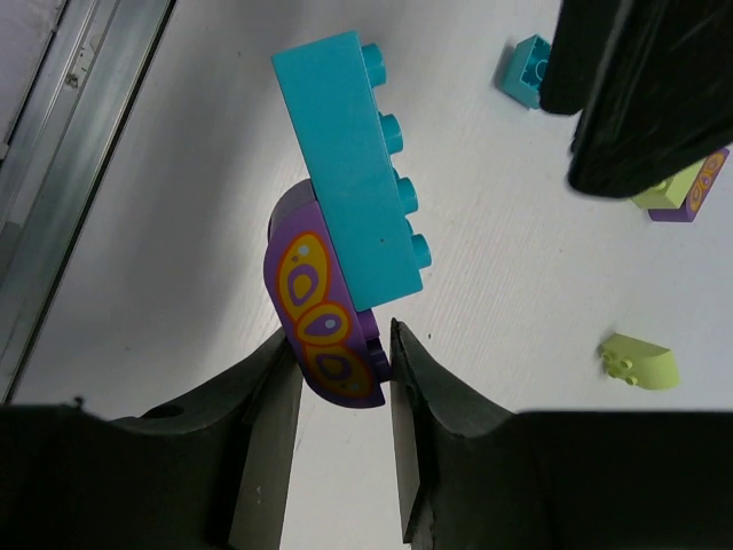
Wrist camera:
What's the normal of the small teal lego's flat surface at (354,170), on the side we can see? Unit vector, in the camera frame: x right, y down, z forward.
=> (0.12, 0.36, -0.92)
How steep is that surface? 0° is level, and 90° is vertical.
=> 18°
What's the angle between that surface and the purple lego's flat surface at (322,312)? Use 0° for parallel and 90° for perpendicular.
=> 2°
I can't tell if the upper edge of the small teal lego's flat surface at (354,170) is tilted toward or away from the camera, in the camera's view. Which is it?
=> toward the camera
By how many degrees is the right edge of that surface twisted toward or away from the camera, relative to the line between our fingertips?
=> away from the camera by 7°
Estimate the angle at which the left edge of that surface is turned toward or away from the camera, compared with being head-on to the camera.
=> toward the camera by 6°
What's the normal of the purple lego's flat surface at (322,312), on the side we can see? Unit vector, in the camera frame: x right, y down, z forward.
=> (0.09, 0.36, -0.93)
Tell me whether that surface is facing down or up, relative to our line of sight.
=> down
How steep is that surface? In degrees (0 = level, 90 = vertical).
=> 20°
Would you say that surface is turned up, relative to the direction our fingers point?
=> yes
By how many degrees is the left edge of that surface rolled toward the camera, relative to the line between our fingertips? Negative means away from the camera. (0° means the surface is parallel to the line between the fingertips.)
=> 5
